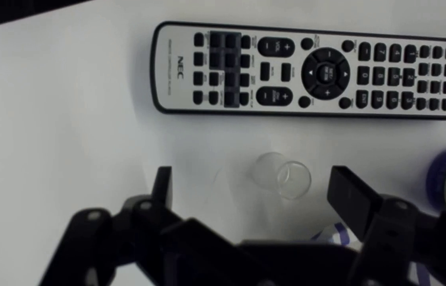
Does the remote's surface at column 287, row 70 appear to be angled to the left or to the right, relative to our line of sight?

to the right

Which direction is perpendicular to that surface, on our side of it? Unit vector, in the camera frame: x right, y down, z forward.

[0.20, 0.11, -0.97]

